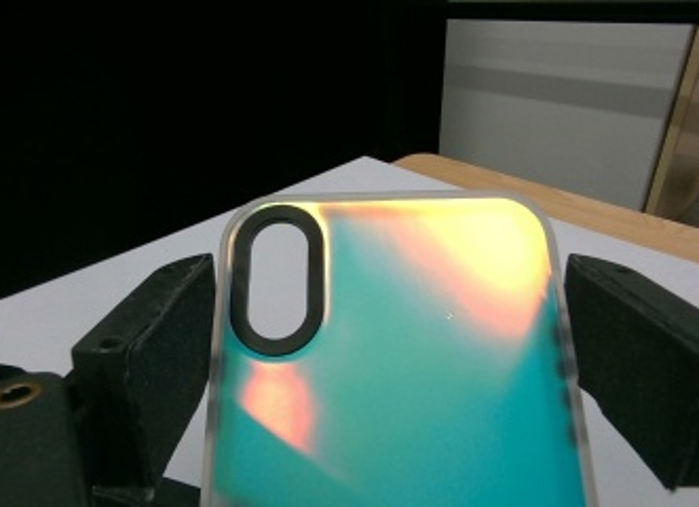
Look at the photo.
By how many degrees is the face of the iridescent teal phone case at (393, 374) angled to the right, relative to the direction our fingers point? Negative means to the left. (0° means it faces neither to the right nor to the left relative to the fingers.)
-2

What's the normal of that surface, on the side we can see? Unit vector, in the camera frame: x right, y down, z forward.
(-0.03, -0.32, -0.95)

